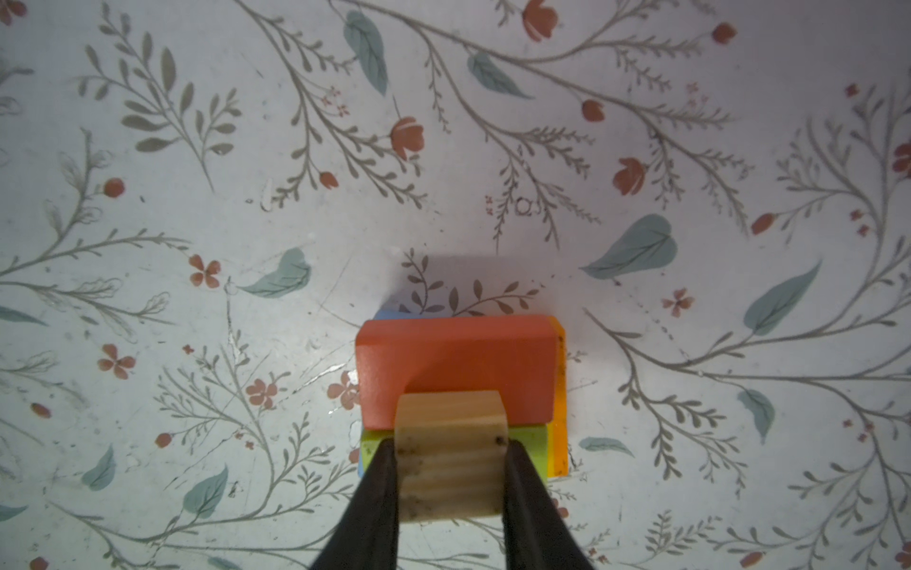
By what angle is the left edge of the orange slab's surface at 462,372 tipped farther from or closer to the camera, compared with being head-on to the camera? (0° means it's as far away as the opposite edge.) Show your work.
Normal (right, down, forward): (0.02, 0.27, -0.96)
Result: 3° closer to the camera
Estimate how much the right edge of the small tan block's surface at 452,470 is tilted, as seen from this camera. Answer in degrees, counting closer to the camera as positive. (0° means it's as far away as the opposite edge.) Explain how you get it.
Normal (right, down, forward): (0.06, 0.23, -0.97)
Result: -4
